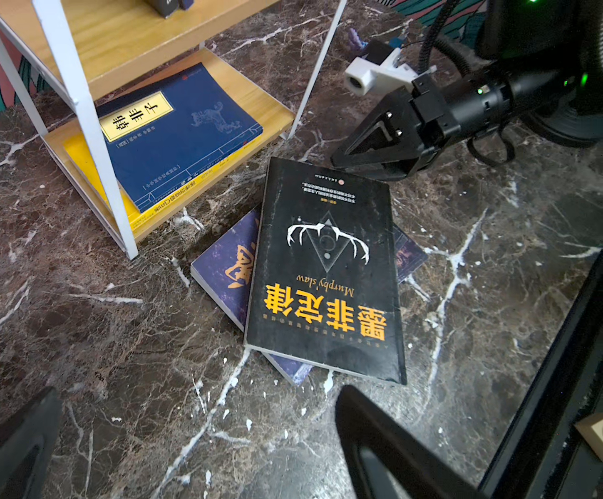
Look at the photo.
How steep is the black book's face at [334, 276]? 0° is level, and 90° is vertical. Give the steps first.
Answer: Normal (right, down, forward): [0.36, -0.41, -0.84]
Up: [0.32, -0.44, -0.84]
Result: 3 degrees.
